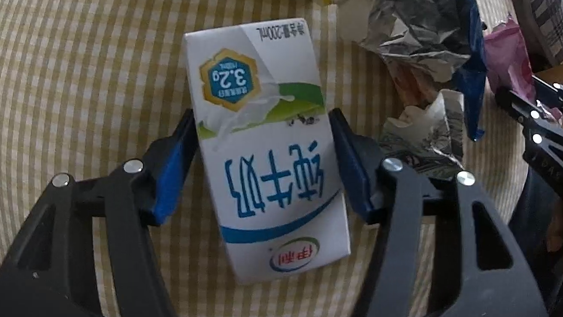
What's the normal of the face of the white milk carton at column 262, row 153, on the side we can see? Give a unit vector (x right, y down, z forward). [0.23, 0.15, -0.96]
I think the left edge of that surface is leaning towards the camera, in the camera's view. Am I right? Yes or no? Yes.
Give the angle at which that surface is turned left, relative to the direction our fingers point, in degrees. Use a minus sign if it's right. -10
